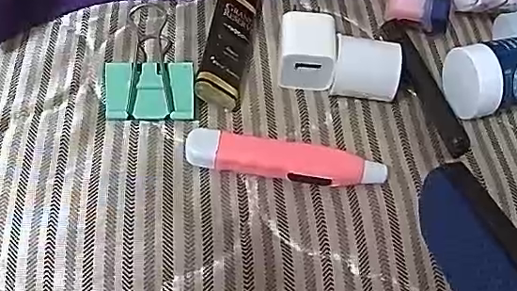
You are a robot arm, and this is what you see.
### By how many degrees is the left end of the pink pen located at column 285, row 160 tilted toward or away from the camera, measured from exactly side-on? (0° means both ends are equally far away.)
3 degrees toward

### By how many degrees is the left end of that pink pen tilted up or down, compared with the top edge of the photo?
8 degrees up

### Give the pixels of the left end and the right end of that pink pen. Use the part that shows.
column 183, row 144 and column 387, row 173

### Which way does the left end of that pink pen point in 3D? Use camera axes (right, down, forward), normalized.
[-0.99, -0.16, 0.00]

